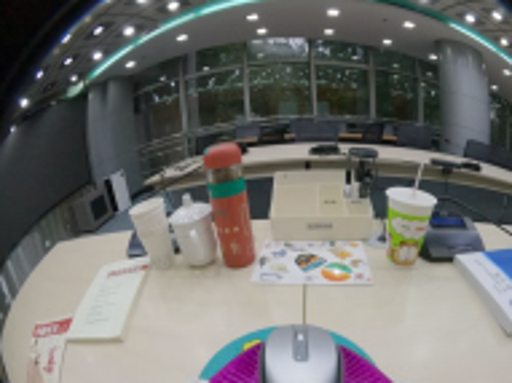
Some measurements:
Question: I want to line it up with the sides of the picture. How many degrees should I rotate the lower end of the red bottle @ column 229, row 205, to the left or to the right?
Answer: Turn it 10 degrees to the left.

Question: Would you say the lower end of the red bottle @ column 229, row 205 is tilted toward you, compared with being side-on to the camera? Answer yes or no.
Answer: No.

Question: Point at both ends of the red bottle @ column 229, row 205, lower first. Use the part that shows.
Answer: column 242, row 267 and column 219, row 144

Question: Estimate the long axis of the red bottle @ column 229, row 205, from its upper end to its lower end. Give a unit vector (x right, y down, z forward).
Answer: (0.14, 0.96, 0.24)

